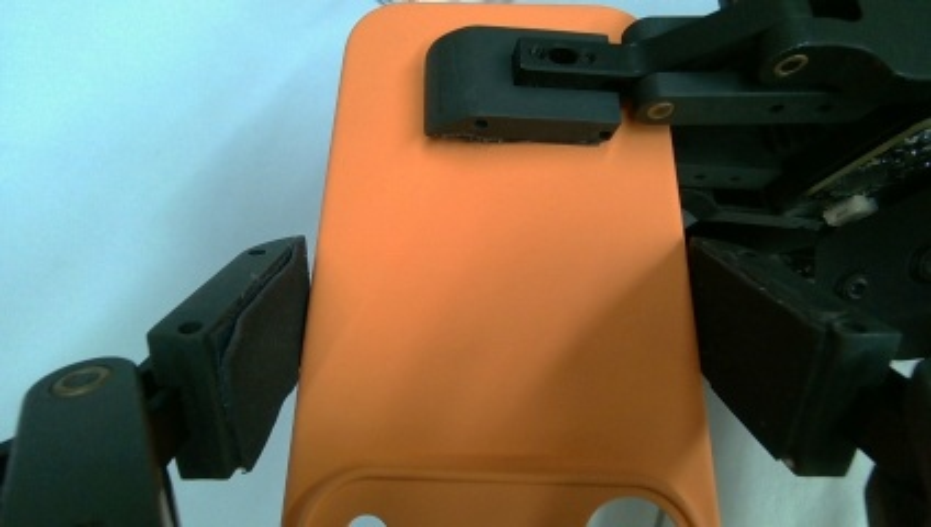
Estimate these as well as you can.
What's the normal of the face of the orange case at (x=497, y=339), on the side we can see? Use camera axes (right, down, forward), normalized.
(0.02, -0.24, -0.97)

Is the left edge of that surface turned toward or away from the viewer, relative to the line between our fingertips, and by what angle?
1 degree toward

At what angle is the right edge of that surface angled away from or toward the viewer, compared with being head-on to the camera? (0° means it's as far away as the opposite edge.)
5 degrees away

